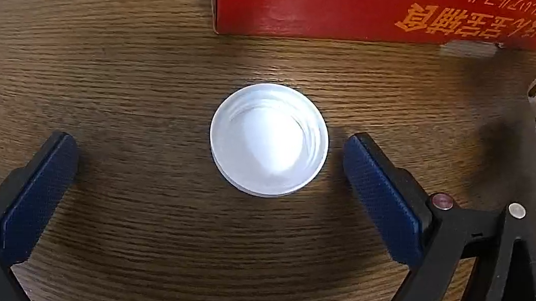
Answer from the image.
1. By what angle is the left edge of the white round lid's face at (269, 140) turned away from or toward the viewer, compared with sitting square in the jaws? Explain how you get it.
Normal (right, down, forward): [0.12, -0.15, -0.98]
Line between the fingertips: [0.98, -0.03, 0.20]
Result: 4° away from the viewer
